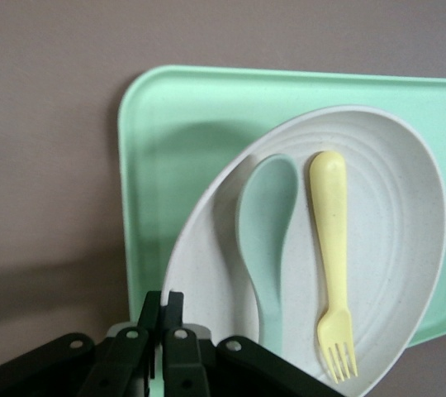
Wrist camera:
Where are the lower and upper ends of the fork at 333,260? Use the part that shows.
341,383 and 326,151

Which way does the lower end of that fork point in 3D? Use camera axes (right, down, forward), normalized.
(0.15, 0.95, 0.28)

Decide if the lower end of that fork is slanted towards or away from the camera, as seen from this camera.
Away.

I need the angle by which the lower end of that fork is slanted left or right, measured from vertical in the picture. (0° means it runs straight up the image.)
Right by 4°.

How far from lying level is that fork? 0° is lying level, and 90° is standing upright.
1°.

